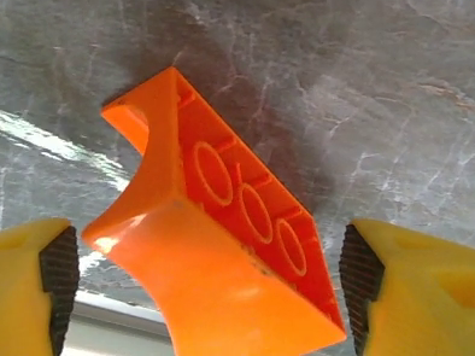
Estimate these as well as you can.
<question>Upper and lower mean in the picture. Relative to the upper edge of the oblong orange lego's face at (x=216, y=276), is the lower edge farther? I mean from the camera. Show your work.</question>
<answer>Normal (right, down, forward): [0.13, 0.75, -0.65]
Result: Yes.</answer>
